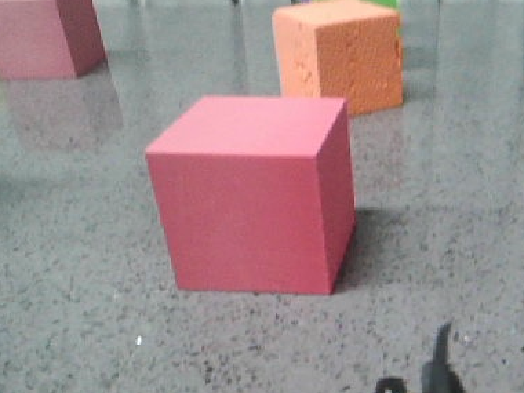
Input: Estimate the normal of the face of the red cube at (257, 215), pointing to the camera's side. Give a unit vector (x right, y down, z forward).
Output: (-0.28, 0.45, -0.85)
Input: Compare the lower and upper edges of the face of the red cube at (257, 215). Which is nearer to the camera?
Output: The upper edge.
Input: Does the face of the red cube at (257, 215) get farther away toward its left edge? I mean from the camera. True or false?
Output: True.
